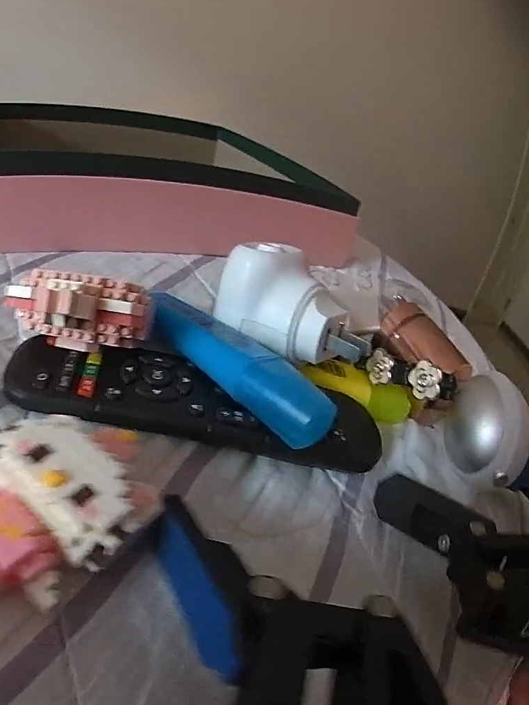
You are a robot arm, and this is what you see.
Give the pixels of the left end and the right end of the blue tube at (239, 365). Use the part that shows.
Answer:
(146, 299) and (326, 437)
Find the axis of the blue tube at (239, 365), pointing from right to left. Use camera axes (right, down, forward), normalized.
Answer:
[-0.71, -0.47, 0.52]
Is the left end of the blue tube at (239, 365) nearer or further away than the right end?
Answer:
Further away.
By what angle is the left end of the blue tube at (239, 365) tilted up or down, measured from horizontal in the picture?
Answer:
38° up.
